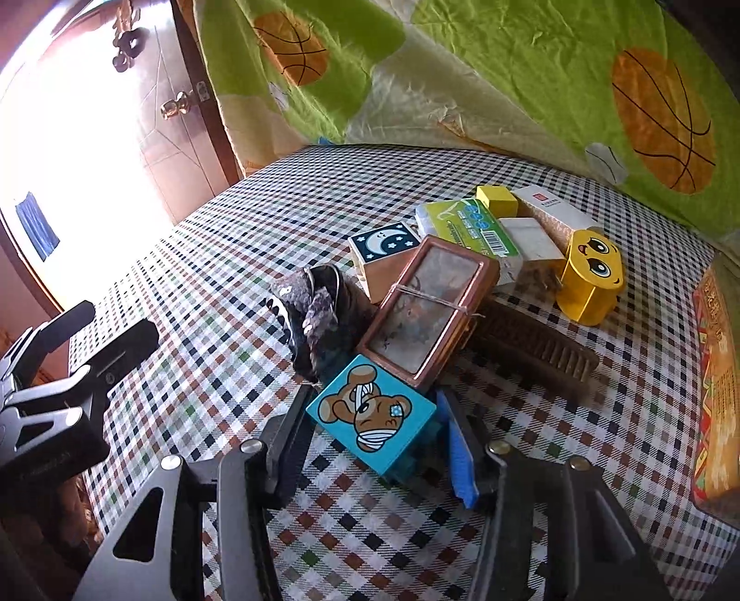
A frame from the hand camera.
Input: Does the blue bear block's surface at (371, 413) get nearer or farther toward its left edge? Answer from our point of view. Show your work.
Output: Normal (right, down, forward): x=-0.14, y=-0.68, z=-0.72
Result: farther
